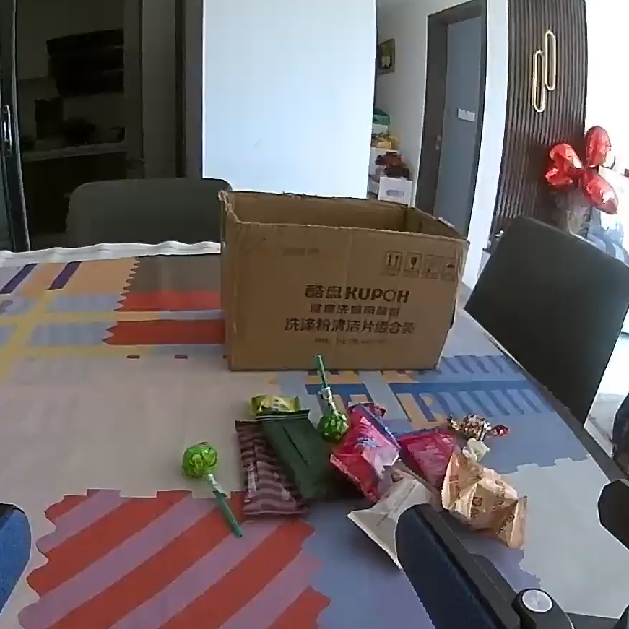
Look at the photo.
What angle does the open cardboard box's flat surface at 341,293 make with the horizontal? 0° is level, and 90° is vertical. 88 degrees
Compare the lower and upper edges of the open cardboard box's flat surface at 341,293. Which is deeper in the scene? Lower
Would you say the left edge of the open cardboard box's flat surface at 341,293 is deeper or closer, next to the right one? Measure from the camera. Closer
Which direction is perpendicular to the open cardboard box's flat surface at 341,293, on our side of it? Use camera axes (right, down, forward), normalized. [0.21, 0.46, -0.86]
